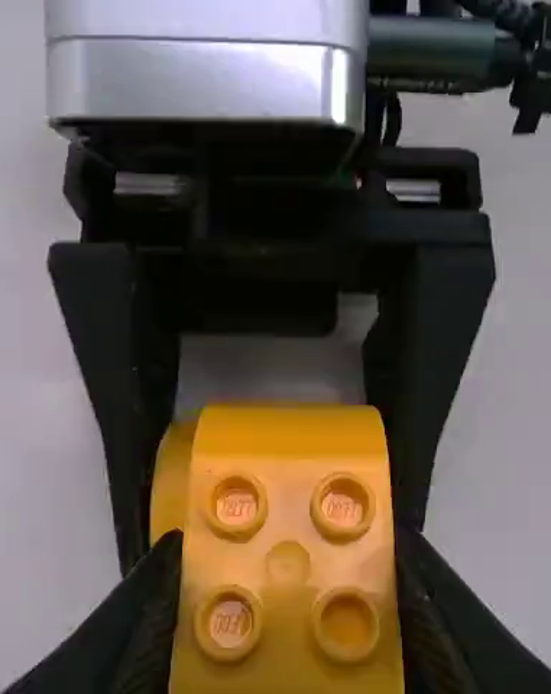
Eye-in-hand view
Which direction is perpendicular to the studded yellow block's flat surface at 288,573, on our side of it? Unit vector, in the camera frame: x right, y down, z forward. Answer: (-0.04, -0.41, -0.91)
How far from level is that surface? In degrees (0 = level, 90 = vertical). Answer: 11°
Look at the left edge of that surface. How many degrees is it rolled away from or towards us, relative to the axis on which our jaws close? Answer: 1° away
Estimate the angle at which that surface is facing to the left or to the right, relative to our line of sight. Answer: 1° left
